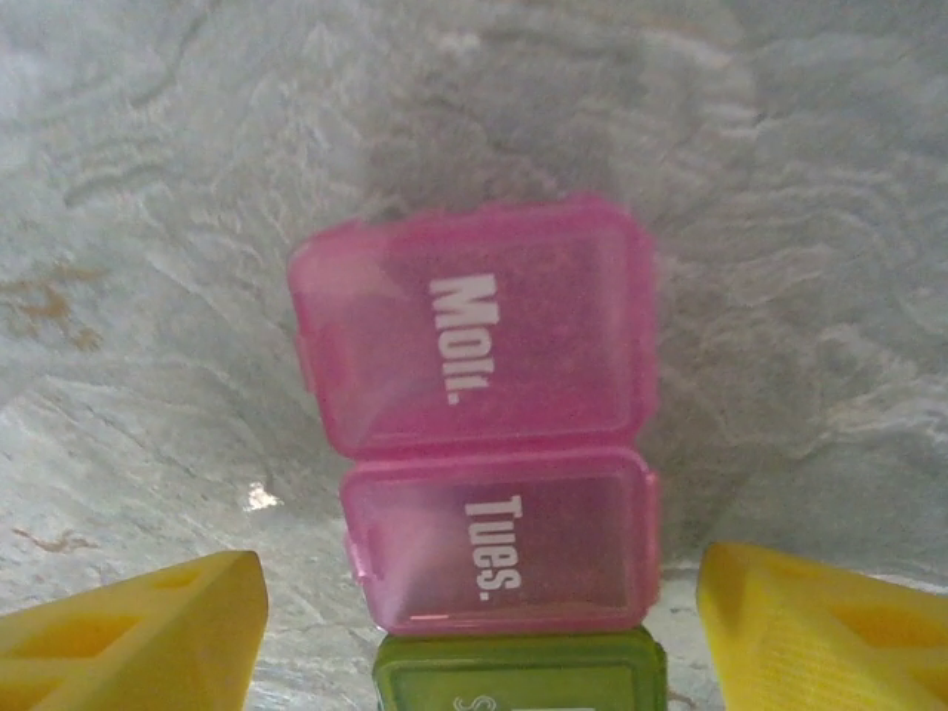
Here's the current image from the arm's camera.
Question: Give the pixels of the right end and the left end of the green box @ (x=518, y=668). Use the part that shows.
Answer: (x=667, y=667) and (x=374, y=668)

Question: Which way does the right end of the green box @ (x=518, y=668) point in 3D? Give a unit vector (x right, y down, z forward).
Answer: (0.99, -0.06, -0.11)

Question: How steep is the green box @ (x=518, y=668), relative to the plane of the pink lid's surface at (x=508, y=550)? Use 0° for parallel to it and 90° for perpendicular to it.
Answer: 0°

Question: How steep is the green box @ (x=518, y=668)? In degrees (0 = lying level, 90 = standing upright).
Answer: 0°

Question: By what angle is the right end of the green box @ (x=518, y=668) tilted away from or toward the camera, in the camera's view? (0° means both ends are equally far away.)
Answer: 3° toward the camera

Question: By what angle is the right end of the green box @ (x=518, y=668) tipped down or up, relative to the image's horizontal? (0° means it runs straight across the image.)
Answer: 0°

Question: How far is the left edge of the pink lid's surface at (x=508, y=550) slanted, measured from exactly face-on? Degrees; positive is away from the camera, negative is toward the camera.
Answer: 2

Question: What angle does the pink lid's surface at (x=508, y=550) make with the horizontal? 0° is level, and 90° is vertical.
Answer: 1°

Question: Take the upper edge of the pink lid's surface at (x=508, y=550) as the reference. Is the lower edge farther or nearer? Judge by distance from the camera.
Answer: Farther

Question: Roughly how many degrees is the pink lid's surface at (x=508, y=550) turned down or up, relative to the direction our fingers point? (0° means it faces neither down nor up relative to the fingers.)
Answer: 5° up

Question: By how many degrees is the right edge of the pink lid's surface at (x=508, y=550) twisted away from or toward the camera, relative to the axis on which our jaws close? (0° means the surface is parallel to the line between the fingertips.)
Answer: 4° toward the camera

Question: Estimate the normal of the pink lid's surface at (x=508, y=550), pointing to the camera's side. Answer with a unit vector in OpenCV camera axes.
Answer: (-0.08, 0.34, -0.94)

